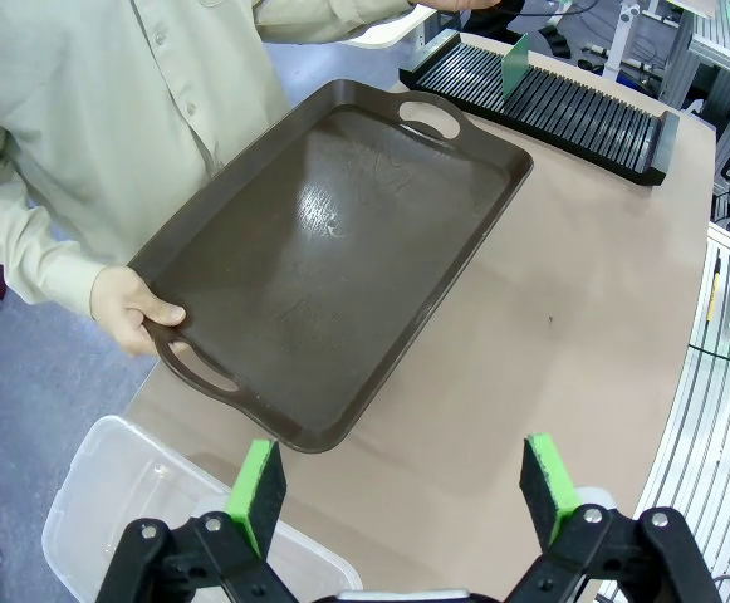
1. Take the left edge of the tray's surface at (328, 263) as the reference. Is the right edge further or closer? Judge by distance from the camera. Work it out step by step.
Normal (right, down, forward): [-0.11, -0.46, -0.88]
Result: closer
